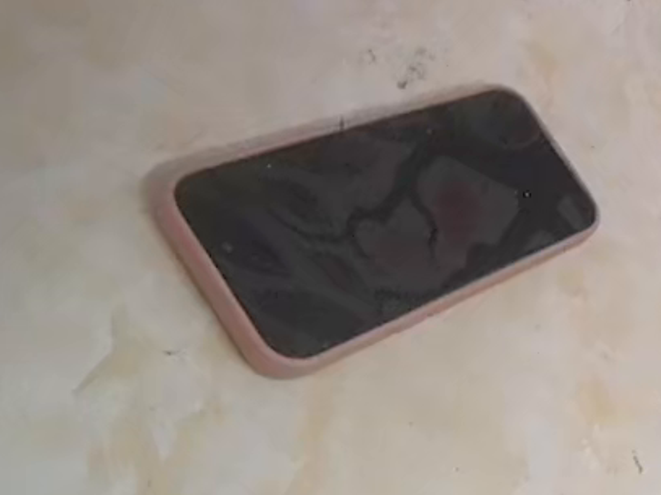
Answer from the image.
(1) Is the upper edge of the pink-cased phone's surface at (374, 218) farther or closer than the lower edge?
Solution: farther
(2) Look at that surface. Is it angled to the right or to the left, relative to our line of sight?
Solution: to the right
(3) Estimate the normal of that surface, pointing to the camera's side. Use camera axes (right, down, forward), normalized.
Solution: x=0.34, y=-0.51, z=-0.79
